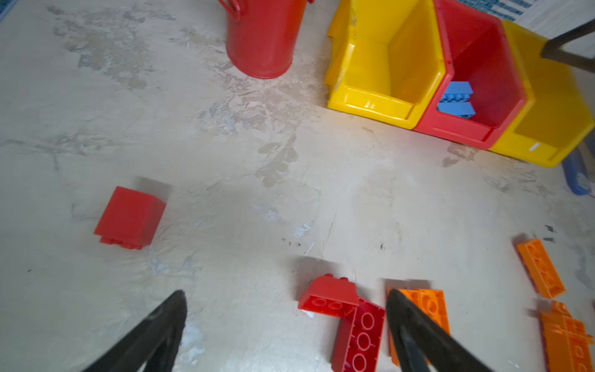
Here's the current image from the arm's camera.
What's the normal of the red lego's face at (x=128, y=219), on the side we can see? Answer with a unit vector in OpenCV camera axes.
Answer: x=0.25, y=-0.29, z=-0.92
